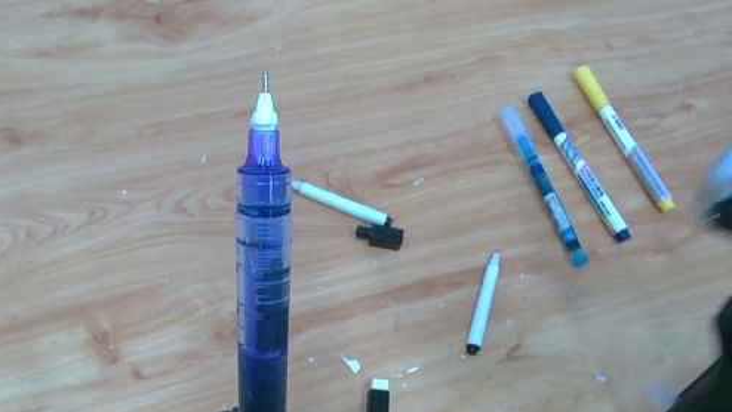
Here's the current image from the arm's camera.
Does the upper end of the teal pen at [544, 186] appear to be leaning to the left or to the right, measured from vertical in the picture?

to the left

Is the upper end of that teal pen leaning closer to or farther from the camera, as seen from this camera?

farther from the camera

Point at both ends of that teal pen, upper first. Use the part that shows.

[505, 107] and [583, 265]

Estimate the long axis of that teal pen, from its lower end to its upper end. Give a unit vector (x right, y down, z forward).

[-0.35, -0.84, 0.42]

